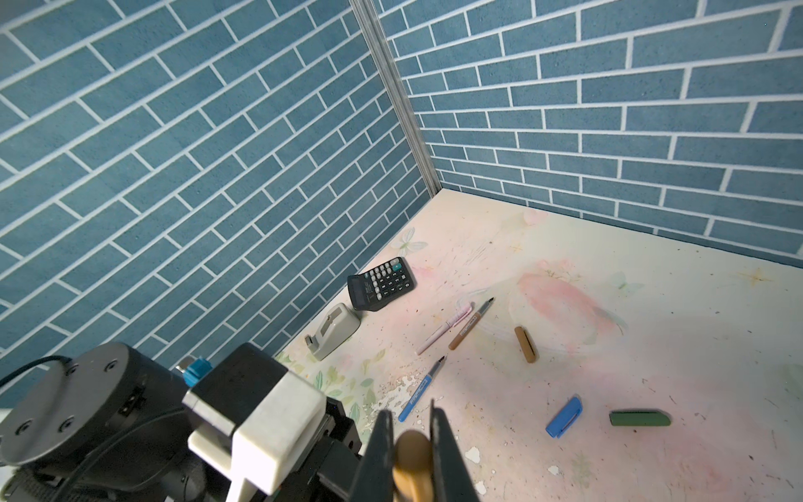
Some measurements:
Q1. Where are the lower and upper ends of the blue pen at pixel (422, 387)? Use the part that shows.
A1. (399, 421) and (444, 355)

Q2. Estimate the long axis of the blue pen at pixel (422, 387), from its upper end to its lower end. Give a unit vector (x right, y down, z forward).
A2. (-0.64, 0.68, -0.36)

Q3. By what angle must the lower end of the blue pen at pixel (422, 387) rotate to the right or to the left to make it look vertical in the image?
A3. turn it to the right by 34°

